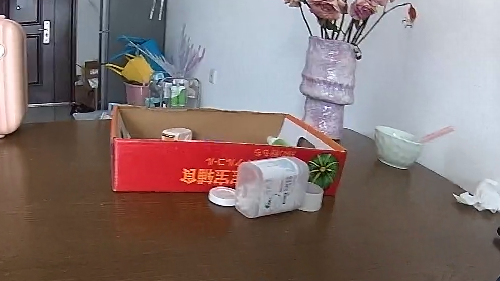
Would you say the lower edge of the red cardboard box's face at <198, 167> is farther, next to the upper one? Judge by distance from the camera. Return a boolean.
true
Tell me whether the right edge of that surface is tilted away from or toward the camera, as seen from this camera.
away
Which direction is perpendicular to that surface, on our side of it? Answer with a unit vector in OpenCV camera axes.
(0.31, 0.33, -0.89)
